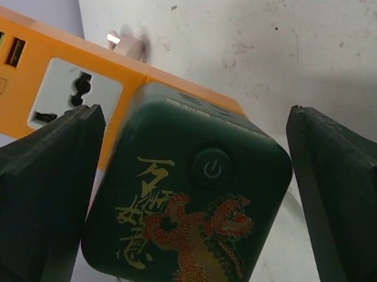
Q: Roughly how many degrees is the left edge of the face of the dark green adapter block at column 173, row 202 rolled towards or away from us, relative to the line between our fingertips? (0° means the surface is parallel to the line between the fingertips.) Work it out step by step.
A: Normal (right, down, forward): x=0.08, y=0.28, z=-0.96
Line between the fingertips: x=1.00, y=0.00, z=-0.03
Result: Towards by 6 degrees.
